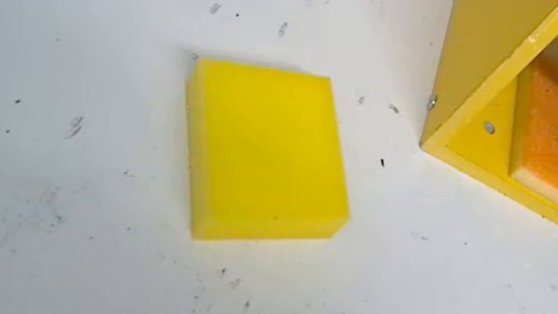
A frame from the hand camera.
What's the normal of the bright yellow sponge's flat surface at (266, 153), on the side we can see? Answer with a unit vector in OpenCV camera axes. [0.34, -0.46, -0.82]
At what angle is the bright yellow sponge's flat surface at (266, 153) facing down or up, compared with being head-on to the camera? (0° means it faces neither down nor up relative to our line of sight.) 30 degrees up
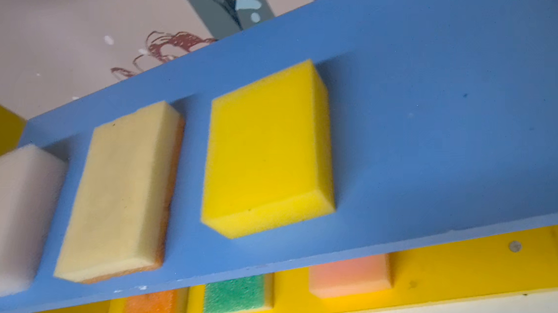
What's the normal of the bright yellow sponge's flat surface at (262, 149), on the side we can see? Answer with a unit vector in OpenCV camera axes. [-0.49, -0.52, -0.70]
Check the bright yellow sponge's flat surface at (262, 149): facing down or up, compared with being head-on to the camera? up
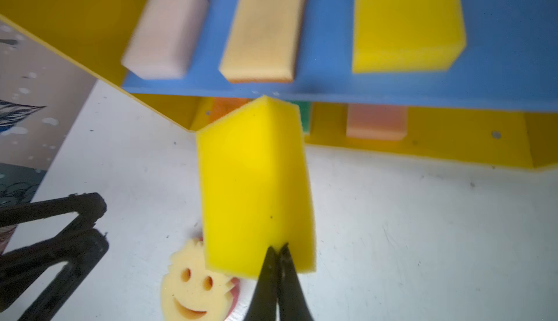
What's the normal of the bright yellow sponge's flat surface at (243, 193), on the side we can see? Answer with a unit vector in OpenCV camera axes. [-0.63, 0.03, -0.77]
